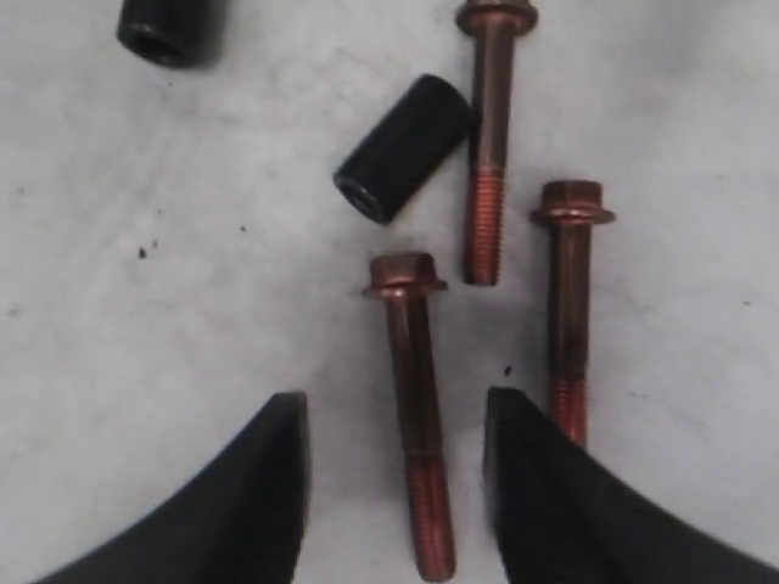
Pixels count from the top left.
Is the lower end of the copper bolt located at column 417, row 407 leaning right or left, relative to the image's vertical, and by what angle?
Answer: 6° right.
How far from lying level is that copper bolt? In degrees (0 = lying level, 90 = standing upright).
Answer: 3°.
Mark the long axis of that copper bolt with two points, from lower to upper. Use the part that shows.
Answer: column 436, row 581 and column 401, row 254
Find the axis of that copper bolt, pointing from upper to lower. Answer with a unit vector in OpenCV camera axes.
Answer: x=0.11, y=0.99, z=0.06
